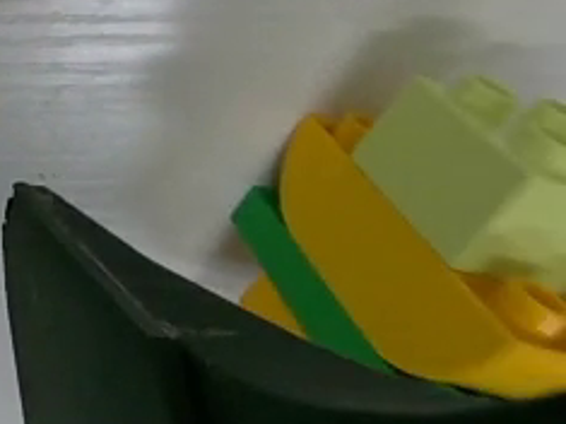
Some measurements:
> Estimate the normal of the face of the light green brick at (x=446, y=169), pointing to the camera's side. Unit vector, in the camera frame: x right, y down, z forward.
(-0.69, -0.27, -0.67)
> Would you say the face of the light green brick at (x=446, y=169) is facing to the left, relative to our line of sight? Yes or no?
yes
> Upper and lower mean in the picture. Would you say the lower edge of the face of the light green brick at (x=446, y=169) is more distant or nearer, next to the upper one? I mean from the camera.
nearer
